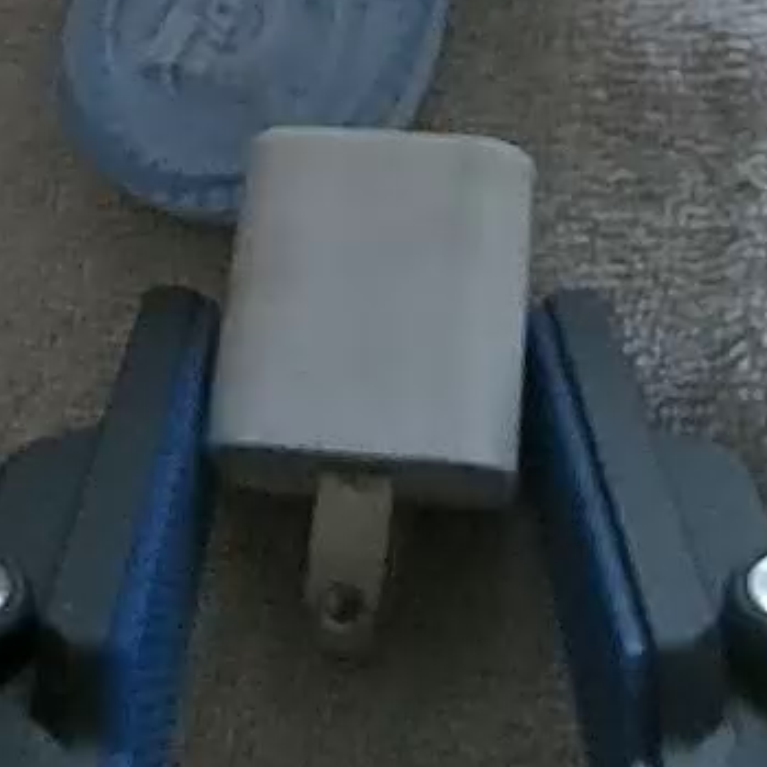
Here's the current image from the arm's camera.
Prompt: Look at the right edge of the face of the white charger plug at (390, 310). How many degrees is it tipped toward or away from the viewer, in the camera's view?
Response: 1° toward.

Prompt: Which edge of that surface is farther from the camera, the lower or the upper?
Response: Upper.

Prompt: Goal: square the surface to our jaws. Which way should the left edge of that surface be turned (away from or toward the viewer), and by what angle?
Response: Turn it 2° toward the viewer.

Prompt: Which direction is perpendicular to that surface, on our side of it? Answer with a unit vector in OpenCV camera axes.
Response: (-0.02, -0.30, -0.95)

